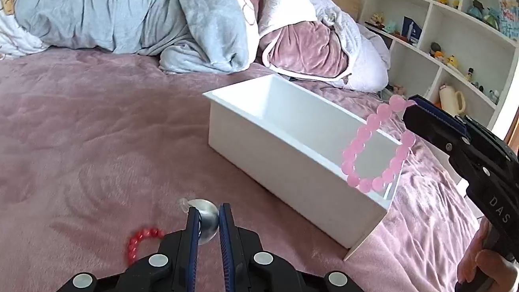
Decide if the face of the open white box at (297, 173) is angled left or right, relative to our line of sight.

Left

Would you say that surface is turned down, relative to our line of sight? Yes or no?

Yes

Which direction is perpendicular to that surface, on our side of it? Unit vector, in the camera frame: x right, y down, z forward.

(-0.64, 0.43, -0.64)

